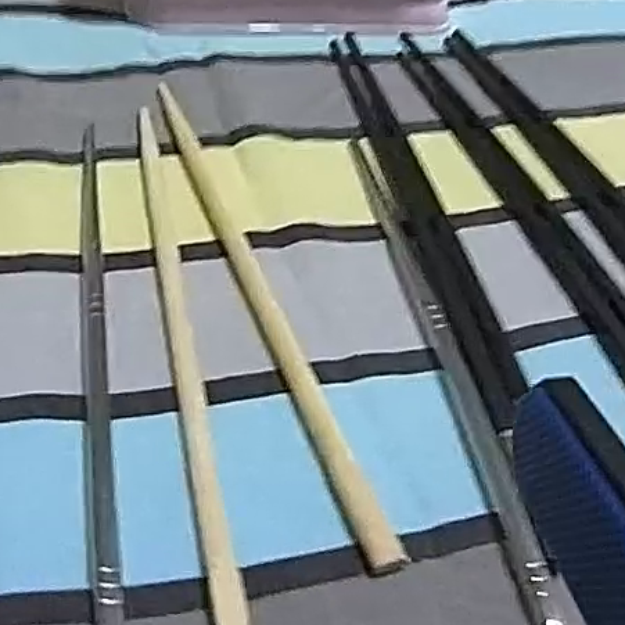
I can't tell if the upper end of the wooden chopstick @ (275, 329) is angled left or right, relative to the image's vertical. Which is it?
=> left
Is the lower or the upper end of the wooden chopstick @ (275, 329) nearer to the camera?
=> the lower end
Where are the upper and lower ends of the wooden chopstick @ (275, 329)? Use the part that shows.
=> (158, 84) and (391, 571)
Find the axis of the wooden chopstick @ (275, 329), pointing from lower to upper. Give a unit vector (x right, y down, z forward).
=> (-0.37, -0.69, 0.62)
